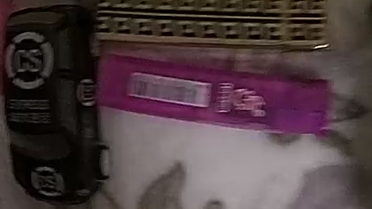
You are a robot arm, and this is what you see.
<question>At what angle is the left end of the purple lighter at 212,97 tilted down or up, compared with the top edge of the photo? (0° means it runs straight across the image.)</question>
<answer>Up by 8 degrees.</answer>
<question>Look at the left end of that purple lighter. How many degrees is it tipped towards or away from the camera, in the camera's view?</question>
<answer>Away from the camera by 5 degrees.</answer>
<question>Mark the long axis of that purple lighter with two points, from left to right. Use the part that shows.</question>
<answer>96,77 and 328,111</answer>
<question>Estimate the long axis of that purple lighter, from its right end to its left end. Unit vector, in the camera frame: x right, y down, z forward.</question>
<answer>x=-0.98, y=-0.16, z=0.13</answer>
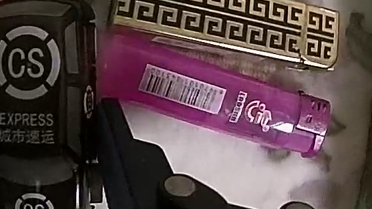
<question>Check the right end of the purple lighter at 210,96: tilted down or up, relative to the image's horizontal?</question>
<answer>Down.</answer>
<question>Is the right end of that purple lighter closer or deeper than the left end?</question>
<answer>Deeper.</answer>
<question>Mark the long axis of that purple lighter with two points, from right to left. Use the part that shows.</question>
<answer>325,134 and 94,56</answer>
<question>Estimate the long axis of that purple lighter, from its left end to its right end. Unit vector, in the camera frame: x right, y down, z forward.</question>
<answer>x=0.91, y=0.32, z=0.26</answer>
